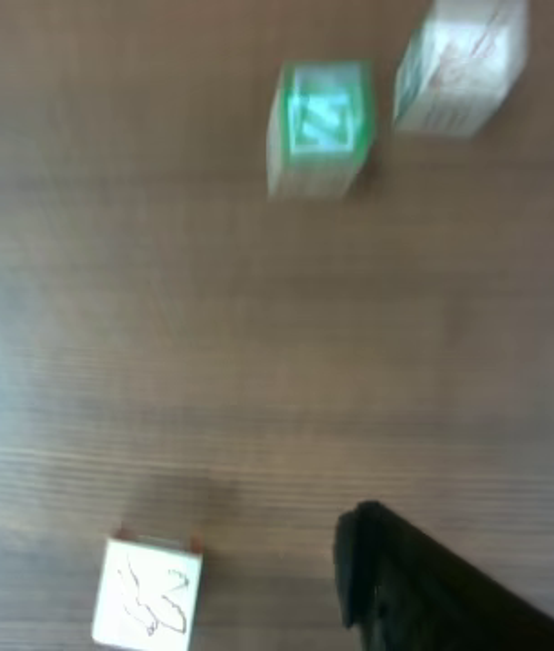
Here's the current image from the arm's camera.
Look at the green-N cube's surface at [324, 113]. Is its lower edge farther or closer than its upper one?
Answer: Closer
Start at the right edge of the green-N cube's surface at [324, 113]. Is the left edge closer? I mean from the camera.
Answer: Yes
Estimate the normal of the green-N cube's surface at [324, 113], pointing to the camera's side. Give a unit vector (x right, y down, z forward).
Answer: x=0.10, y=-0.13, z=-0.99
